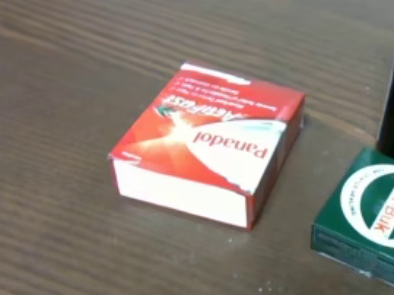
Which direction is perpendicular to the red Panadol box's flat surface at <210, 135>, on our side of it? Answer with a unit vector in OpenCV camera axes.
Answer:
(-0.13, -0.71, -0.69)
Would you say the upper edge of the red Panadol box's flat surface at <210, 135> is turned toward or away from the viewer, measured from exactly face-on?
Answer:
Away
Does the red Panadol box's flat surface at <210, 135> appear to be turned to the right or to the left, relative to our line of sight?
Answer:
Left
